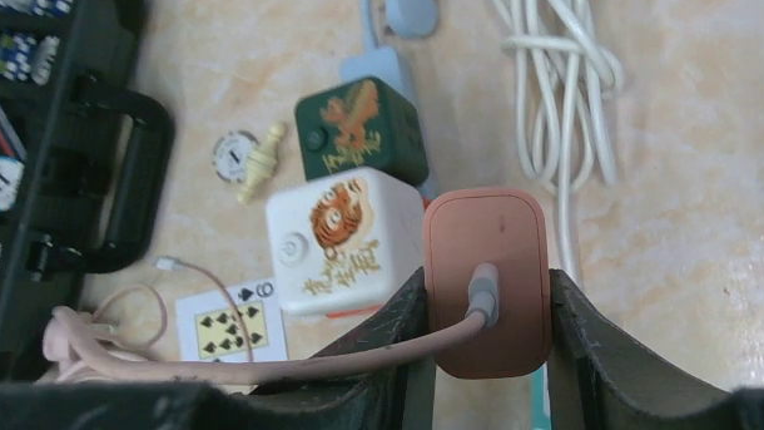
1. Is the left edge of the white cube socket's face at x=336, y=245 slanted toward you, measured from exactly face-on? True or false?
false
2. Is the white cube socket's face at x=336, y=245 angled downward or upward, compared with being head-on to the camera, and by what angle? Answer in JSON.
{"direction": "up", "degrees": 4}
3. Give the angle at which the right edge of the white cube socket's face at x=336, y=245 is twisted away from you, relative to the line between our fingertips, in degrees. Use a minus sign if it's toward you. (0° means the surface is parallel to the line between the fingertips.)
-10
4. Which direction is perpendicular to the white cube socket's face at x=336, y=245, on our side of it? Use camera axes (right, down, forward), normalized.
[-0.39, -0.12, -0.91]
